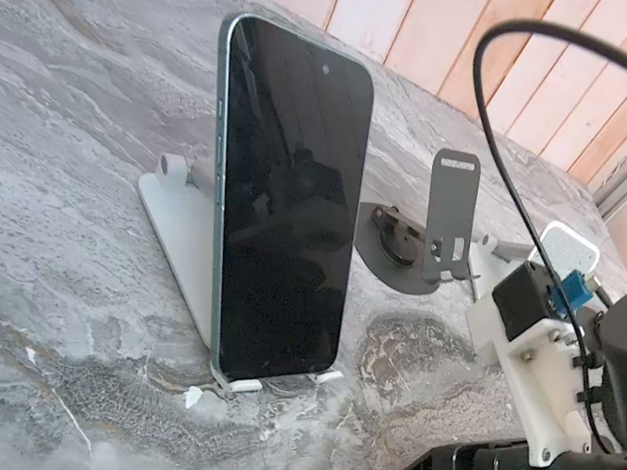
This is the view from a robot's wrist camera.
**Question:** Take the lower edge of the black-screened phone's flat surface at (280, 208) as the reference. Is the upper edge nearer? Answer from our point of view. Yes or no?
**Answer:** Yes

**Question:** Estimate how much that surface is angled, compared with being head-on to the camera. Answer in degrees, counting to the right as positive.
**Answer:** 30

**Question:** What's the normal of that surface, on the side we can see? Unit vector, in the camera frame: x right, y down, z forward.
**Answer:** x=0.52, y=0.25, z=-0.81

